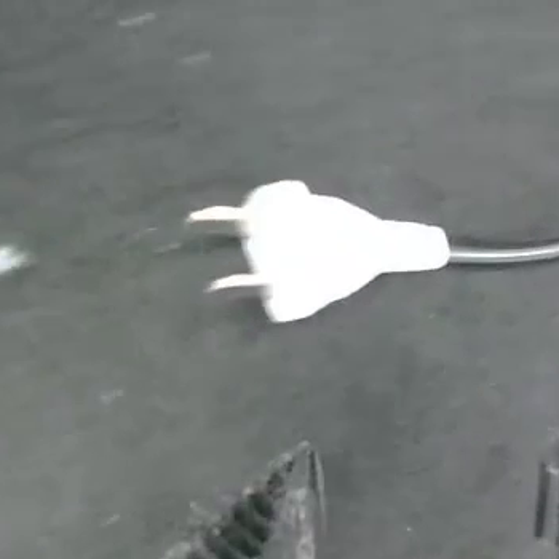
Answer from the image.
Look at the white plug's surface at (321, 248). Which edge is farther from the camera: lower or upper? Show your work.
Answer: Normal (right, down, forward): (0.33, 0.23, -0.92)
Result: the lower edge
